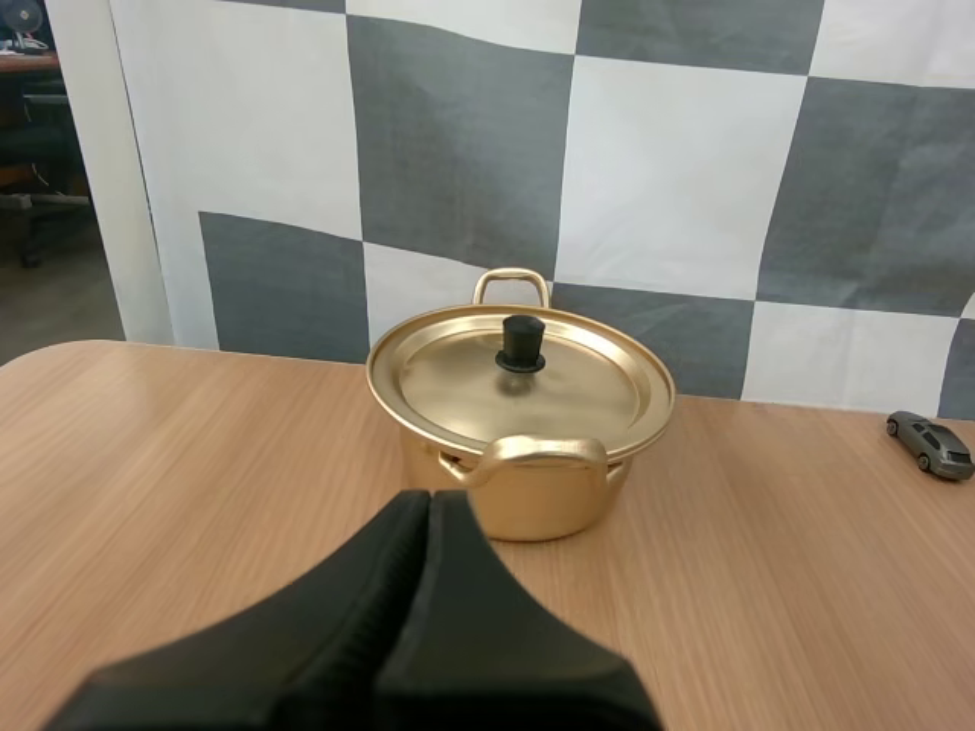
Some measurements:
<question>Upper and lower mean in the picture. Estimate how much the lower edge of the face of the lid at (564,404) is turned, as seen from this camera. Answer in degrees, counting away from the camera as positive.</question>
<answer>-61</answer>
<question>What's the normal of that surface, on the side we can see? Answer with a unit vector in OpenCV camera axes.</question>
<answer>x=0.06, y=-0.90, z=-0.44</answer>
